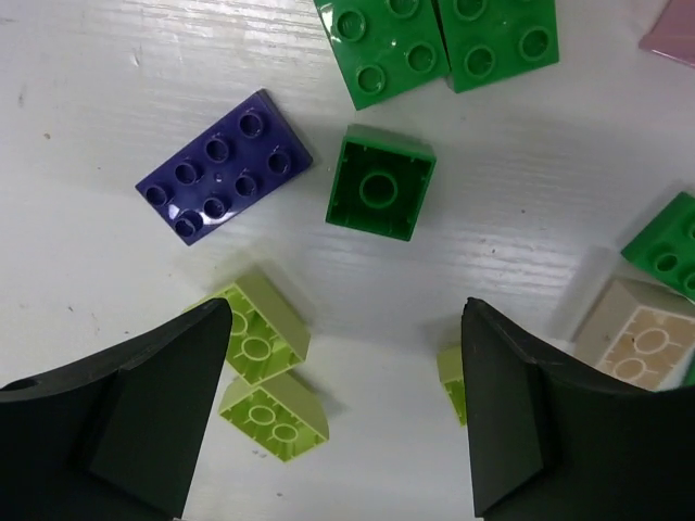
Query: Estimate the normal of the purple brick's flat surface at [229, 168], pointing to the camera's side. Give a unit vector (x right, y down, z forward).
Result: x=-0.04, y=0.43, z=-0.90
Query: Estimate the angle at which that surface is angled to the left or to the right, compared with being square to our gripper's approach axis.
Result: 2° left
